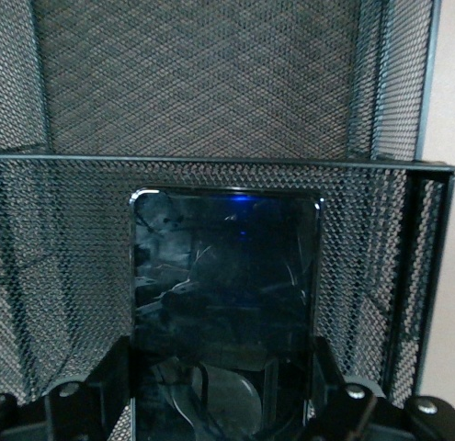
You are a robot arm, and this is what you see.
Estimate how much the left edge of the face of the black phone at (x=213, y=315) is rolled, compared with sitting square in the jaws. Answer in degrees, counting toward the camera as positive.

0

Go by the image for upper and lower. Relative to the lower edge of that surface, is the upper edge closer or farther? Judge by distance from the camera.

closer

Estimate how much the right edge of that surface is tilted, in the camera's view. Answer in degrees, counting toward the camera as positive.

5

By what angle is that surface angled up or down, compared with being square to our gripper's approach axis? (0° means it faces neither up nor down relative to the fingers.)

0°

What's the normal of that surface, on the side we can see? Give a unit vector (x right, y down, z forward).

(-0.06, 0.11, -0.99)

